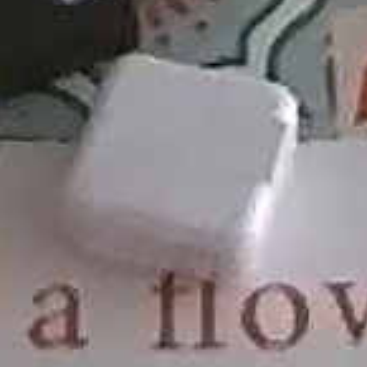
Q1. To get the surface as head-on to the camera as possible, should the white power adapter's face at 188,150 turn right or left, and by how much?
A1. 0°

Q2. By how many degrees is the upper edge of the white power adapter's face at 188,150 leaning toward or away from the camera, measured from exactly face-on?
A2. 24° away

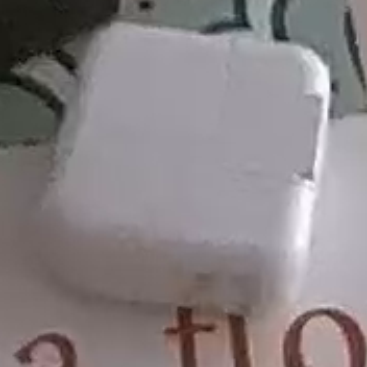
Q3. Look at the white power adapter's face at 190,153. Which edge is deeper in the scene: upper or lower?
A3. Upper

